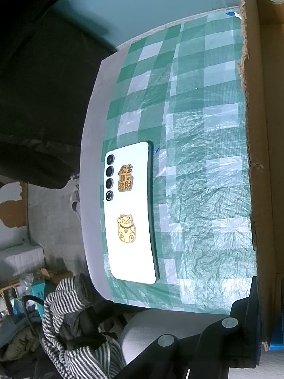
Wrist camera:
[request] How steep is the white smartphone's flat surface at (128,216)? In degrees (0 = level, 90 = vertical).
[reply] 1°
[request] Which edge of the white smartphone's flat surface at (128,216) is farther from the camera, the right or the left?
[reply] Left
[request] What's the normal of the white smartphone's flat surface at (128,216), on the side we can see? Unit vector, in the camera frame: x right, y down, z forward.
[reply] x=-0.60, y=-0.05, z=-0.80
